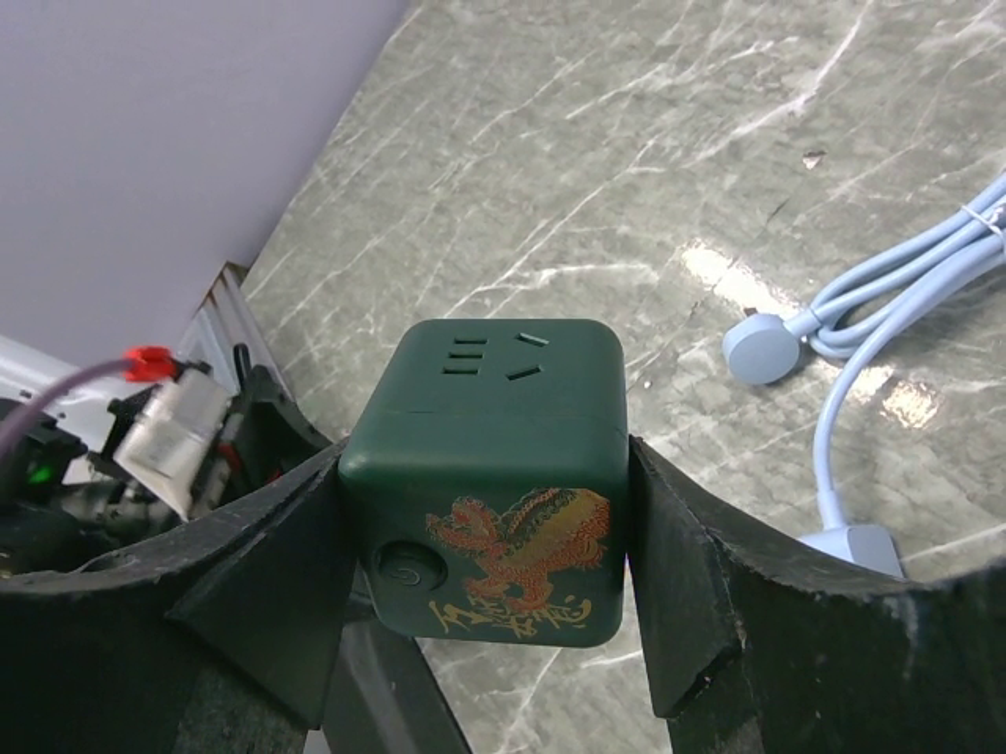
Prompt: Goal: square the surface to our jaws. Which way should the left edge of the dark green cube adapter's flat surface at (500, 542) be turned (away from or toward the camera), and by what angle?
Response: turn it toward the camera by 5°

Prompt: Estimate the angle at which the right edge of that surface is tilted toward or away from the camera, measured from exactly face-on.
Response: toward by 9°

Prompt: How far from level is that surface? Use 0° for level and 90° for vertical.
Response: 55°

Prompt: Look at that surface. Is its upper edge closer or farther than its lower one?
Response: closer

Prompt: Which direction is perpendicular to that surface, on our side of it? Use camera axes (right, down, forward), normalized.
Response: x=-0.11, y=0.53, z=-0.84

